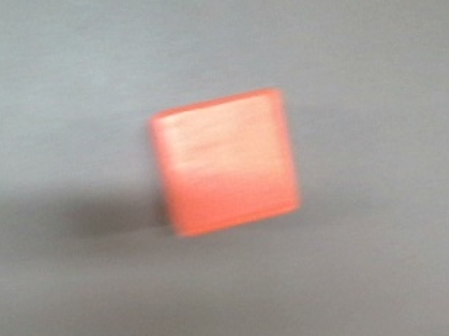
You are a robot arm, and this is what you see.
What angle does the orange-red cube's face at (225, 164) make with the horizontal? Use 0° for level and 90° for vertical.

1 degree

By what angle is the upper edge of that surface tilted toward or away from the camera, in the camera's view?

toward by 2 degrees

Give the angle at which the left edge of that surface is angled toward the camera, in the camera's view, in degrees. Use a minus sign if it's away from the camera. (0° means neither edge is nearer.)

11

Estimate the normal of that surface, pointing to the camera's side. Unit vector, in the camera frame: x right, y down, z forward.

(0.19, 0.04, -0.98)

